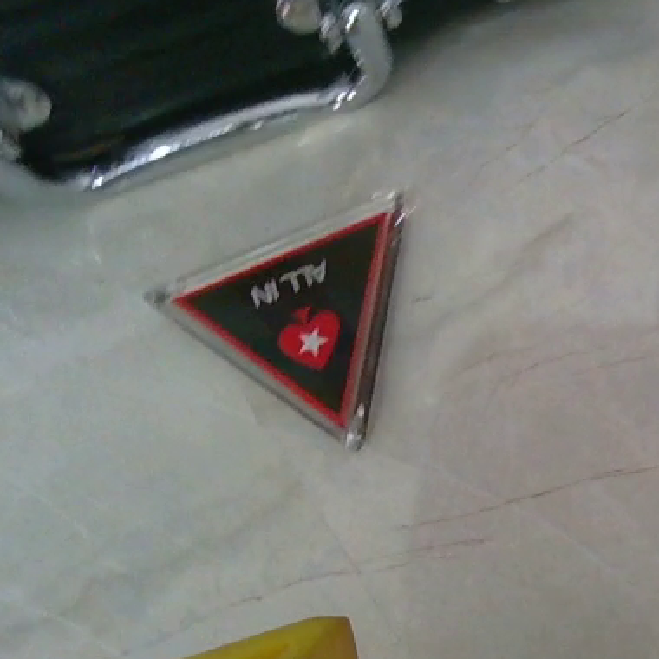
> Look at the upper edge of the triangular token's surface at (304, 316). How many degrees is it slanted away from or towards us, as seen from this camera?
26 deg away
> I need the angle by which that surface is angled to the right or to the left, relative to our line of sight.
23 deg left
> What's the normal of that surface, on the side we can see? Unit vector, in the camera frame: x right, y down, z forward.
x=-0.32, y=-0.40, z=-0.86
